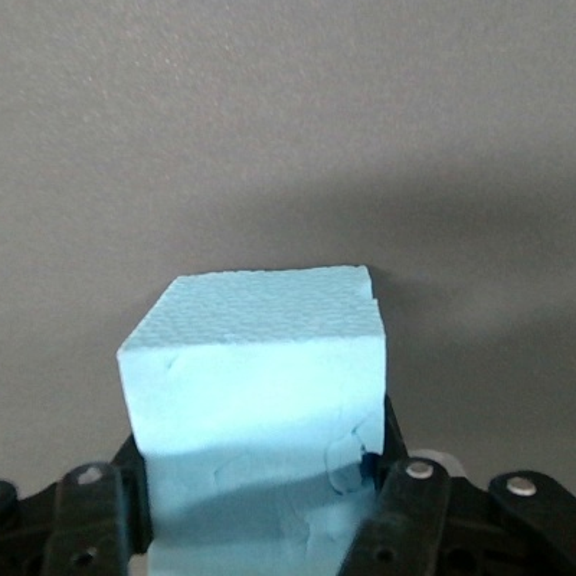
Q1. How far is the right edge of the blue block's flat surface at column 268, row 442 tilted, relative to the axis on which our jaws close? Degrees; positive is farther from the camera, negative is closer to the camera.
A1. 0

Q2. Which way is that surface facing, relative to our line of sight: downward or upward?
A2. Downward.

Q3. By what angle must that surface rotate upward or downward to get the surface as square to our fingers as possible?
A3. Turn it upward by 5 degrees.

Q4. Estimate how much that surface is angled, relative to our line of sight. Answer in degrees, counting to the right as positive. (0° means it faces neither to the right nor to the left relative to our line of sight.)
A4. -4

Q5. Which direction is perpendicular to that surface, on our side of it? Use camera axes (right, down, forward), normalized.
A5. (-0.03, 0.27, -0.96)

